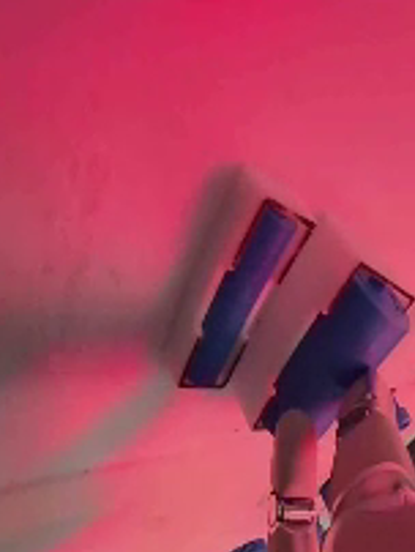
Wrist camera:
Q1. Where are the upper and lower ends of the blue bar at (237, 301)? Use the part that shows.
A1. (283, 209) and (197, 394)

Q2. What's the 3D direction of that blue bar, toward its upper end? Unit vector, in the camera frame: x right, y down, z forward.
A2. (0.38, -0.80, -0.47)

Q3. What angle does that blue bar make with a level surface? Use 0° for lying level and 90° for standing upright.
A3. 1 degree.

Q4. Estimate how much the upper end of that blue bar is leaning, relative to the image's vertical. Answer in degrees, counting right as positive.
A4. 25

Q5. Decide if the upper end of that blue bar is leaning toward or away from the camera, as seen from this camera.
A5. Toward the camera.

